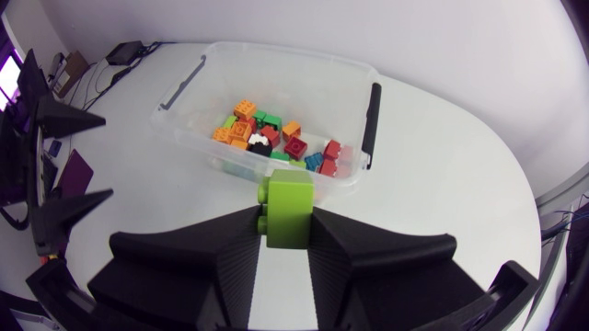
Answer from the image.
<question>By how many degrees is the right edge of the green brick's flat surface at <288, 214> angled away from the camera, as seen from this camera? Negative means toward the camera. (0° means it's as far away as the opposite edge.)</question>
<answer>0</answer>
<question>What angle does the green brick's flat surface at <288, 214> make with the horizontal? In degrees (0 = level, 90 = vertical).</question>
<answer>34 deg</answer>
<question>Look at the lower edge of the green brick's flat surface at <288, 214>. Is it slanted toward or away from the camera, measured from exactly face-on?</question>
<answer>away from the camera</answer>
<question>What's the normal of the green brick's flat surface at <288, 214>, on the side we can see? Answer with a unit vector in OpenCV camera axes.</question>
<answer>[0.02, 0.16, -0.99]</answer>
